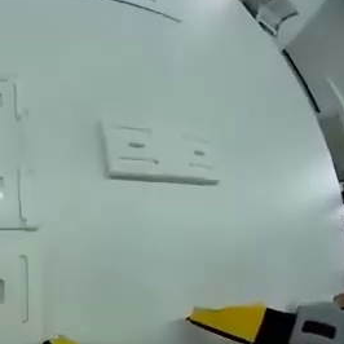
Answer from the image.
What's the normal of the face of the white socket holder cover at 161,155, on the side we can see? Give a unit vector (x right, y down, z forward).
x=0.60, y=-0.41, z=-0.69
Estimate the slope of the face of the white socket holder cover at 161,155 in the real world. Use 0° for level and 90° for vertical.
1 degree
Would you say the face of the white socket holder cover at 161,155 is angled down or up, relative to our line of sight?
Up
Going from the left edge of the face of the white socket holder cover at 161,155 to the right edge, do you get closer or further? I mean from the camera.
Further
